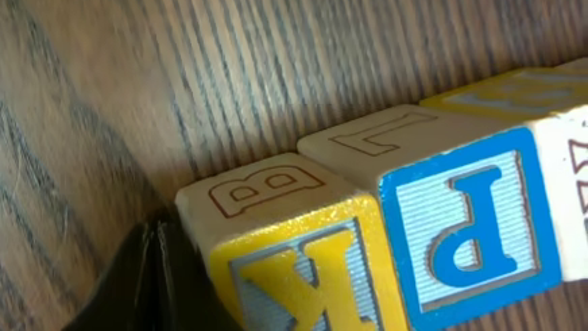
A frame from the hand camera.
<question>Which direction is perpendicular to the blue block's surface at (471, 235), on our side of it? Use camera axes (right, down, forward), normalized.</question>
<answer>[0.37, 0.19, -0.91]</answer>
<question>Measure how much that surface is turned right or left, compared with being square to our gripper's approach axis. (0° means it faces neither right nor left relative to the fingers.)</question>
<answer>5° right</answer>
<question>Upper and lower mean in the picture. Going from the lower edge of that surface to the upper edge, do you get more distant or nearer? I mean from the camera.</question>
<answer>Nearer</answer>
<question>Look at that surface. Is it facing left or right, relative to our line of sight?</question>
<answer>Right</answer>
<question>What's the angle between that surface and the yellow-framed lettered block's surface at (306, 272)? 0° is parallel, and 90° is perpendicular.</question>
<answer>0°</answer>
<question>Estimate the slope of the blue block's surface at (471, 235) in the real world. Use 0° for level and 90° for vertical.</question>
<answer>3°</answer>
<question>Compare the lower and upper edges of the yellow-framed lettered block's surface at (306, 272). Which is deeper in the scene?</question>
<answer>The lower edge</answer>
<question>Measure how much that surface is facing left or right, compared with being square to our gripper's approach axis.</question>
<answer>5° right</answer>
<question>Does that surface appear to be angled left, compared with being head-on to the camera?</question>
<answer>No</answer>
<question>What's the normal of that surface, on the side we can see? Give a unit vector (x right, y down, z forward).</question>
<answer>[0.38, 0.18, -0.91]</answer>
